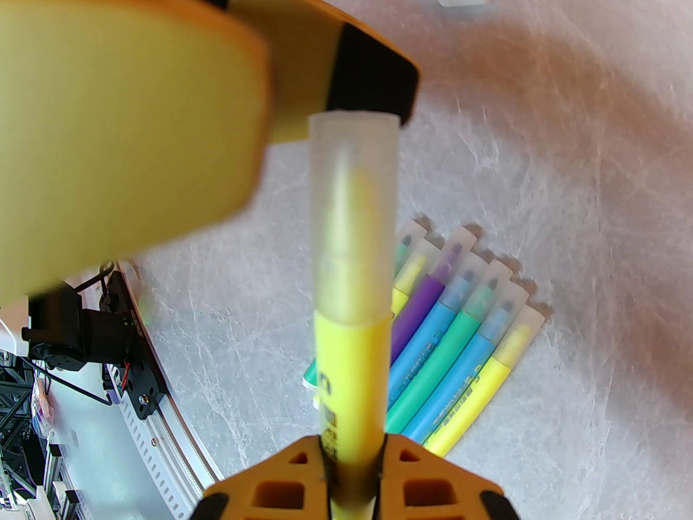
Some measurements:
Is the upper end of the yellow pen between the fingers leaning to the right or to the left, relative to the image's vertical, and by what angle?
1 degree left
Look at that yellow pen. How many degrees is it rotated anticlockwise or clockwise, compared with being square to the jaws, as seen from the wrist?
1 degree anticlockwise
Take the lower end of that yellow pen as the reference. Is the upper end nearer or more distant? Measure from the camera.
Nearer
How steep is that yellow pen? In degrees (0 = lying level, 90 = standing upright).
29 degrees
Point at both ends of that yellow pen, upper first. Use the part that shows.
column 351, row 111 and column 355, row 519
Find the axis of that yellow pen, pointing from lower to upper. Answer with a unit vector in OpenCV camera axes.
x=-0.02, y=-0.95, z=-0.31
